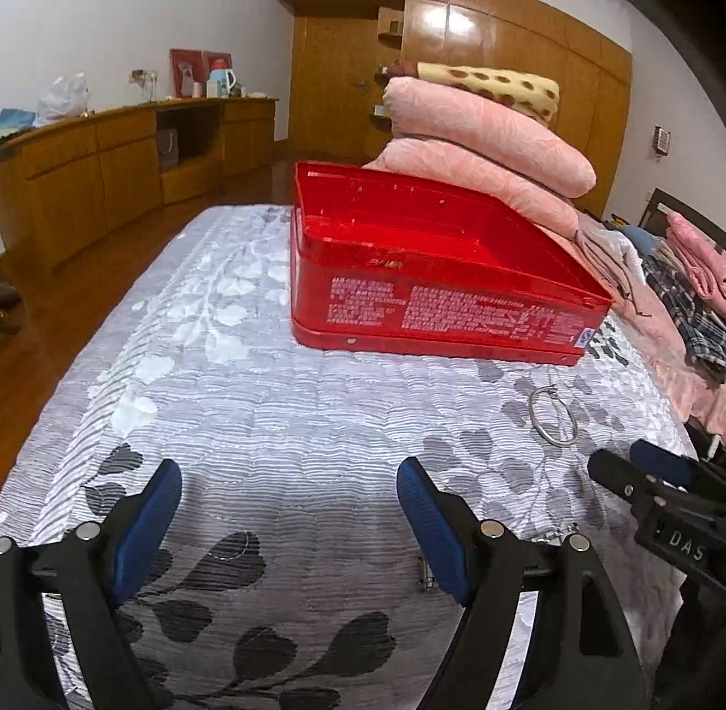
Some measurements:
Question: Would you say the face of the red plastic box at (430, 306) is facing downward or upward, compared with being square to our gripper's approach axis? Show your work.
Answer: Normal (right, down, forward): [0.15, 0.67, -0.72]
Fingers: [-0.22, -0.22, 0.95]
Result: down

